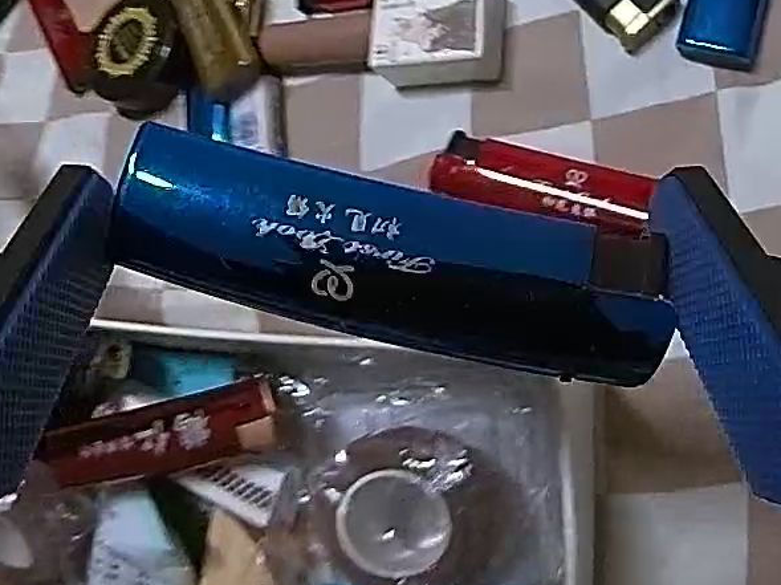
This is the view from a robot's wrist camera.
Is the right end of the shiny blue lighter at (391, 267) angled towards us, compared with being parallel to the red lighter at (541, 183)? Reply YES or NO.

NO

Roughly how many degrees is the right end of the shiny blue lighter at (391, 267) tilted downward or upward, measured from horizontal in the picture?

Downward by 14 degrees

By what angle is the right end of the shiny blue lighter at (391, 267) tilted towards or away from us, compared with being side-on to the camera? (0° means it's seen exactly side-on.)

Towards us by 4 degrees

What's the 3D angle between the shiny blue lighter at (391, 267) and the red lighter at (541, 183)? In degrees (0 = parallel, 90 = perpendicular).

23 degrees

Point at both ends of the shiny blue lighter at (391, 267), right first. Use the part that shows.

(676, 327) and (112, 183)

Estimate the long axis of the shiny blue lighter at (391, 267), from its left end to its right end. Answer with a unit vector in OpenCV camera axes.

(0.97, 0.26, -0.05)

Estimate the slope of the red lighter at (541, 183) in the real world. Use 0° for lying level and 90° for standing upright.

2 degrees

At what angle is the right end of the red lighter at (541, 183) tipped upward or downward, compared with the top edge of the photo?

Downward by 11 degrees

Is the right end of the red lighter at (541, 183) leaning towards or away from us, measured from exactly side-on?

Towards us

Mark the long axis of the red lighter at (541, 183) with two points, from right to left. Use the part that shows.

(652, 204) and (430, 160)

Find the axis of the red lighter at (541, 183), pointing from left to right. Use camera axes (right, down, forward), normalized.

(0.85, 0.28, -0.44)

